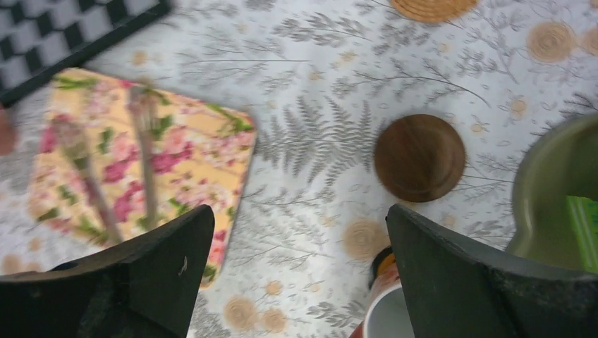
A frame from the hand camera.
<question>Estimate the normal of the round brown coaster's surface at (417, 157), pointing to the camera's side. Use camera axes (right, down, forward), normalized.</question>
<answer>[-0.23, -0.02, -0.97]</answer>
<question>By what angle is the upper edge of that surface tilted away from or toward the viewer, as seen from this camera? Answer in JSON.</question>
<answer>{"direction": "away", "degrees": 3}</answer>
